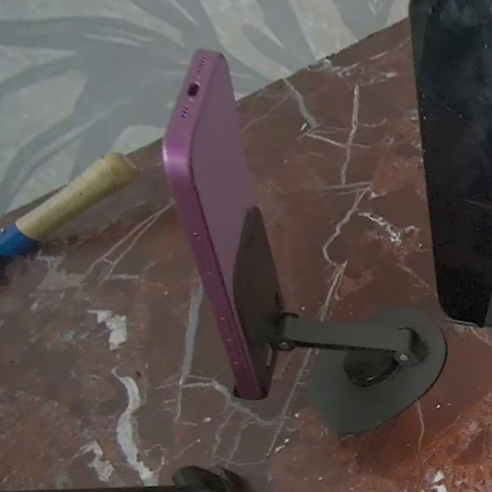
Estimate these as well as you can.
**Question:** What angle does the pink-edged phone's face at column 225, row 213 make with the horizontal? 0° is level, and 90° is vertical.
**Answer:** 62°

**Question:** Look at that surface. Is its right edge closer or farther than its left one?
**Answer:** farther

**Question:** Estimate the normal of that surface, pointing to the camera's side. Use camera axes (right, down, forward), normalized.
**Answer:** x=0.97, y=0.04, z=-0.23

